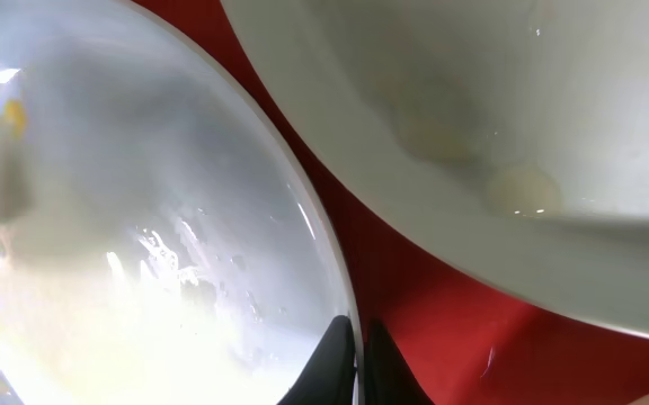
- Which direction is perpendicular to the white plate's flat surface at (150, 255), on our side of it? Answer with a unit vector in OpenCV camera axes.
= (-0.33, 0.20, -0.92)
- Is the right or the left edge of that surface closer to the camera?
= right
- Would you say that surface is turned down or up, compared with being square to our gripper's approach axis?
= up
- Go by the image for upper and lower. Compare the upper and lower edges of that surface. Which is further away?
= lower
